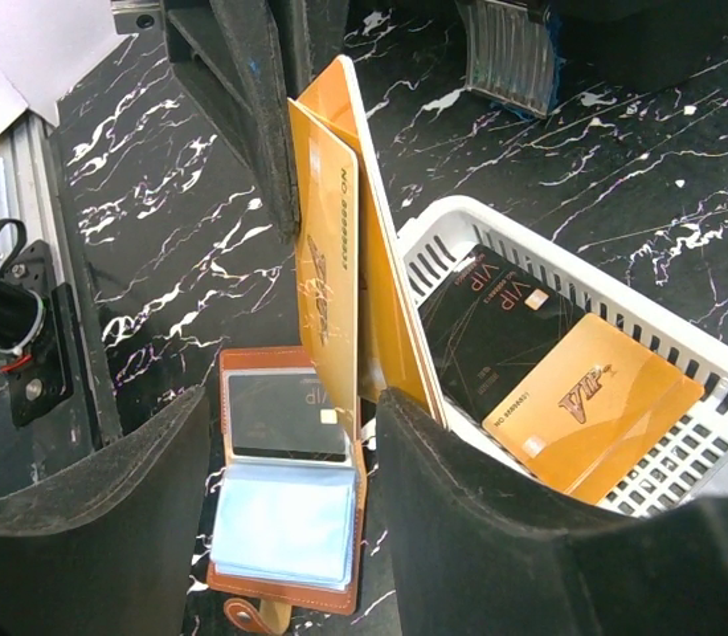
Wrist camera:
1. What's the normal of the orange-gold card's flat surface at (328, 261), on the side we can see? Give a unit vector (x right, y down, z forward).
(-0.92, 0.20, -0.34)
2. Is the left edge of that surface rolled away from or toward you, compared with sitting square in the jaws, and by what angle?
73 degrees away.
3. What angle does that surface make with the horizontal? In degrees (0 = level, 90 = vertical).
55 degrees.
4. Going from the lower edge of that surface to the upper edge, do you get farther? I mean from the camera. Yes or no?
No.
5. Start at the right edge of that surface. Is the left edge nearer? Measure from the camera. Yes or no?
No.
